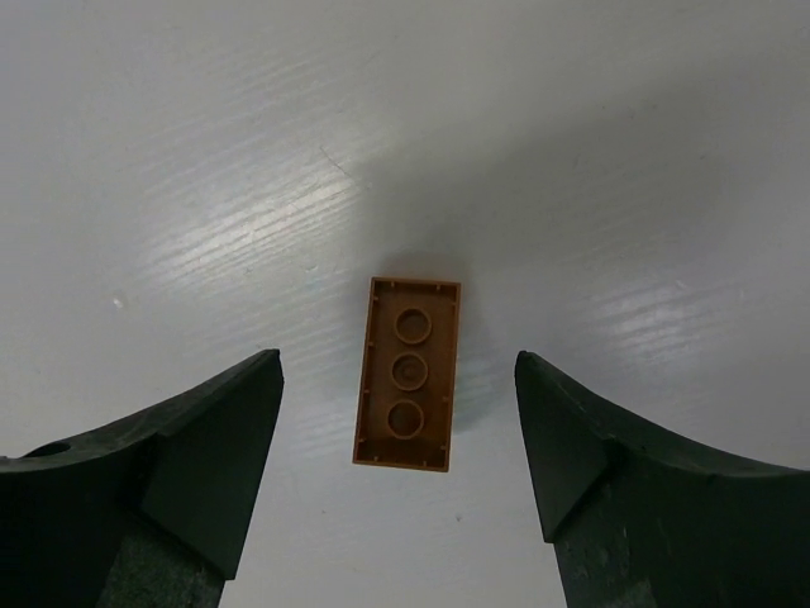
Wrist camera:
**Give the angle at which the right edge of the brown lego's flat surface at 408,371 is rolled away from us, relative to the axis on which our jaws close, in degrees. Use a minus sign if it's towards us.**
-4

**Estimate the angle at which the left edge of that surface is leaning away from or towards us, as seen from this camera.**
away from us by 5 degrees

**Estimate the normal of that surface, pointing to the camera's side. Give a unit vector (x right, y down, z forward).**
(-0.09, -0.17, -0.98)

